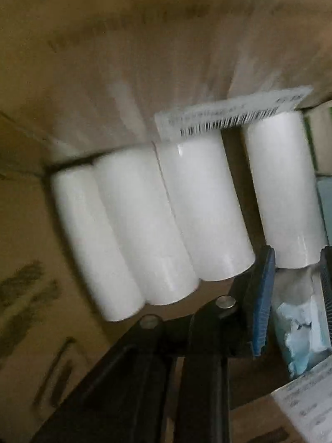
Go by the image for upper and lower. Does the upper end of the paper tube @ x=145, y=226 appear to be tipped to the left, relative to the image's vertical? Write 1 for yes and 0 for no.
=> 1
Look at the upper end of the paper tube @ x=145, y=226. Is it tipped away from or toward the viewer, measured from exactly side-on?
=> toward the viewer
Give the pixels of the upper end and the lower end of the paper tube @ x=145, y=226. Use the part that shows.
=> x=125, y=148 and x=175, y=301
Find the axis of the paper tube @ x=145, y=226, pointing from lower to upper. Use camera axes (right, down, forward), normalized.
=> [-0.29, -0.93, -0.21]
